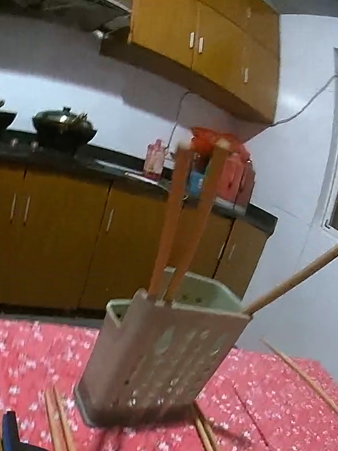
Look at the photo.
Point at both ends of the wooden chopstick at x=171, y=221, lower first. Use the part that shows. x=151, y=298 and x=185, y=144
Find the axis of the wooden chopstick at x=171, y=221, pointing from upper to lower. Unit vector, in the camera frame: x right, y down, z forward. x=-0.20, y=0.74, z=0.64
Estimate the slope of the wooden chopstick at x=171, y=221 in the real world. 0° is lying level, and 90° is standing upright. 59 degrees
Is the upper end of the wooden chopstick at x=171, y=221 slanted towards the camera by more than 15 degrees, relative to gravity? Yes
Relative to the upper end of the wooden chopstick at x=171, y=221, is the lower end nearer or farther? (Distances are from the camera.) Farther
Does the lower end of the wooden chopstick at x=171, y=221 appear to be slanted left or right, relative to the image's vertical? Left
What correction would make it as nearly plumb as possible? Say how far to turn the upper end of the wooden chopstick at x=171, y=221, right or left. Turn it 5 degrees right
